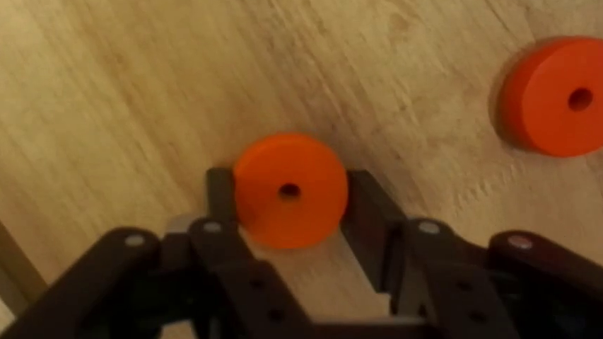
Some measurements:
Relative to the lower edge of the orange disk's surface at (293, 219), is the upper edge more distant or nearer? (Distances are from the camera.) nearer
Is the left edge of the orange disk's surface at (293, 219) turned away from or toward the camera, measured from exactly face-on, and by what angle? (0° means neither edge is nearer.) toward the camera by 10°
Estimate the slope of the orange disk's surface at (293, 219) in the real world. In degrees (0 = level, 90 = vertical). 8°
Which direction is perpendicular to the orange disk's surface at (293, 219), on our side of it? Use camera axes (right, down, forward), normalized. x=0.19, y=0.19, z=-0.96
